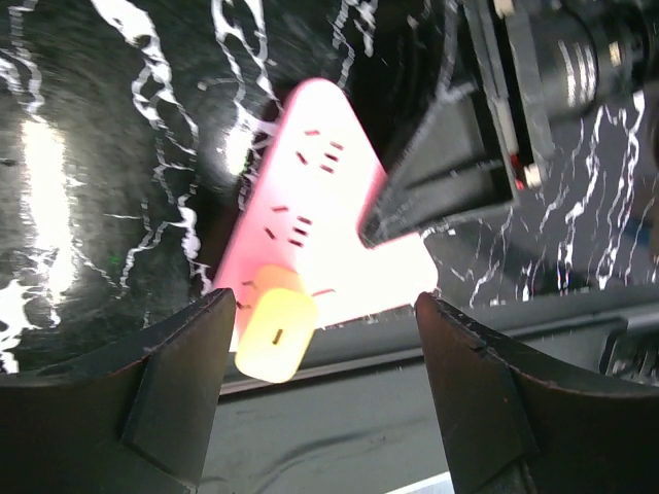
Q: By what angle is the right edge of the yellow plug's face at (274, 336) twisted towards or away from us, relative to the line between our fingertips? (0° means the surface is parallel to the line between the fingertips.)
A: away from us by 10 degrees
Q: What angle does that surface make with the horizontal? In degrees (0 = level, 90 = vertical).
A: 18 degrees
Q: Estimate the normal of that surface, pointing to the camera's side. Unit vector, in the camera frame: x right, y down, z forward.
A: [0.18, 0.06, -0.98]
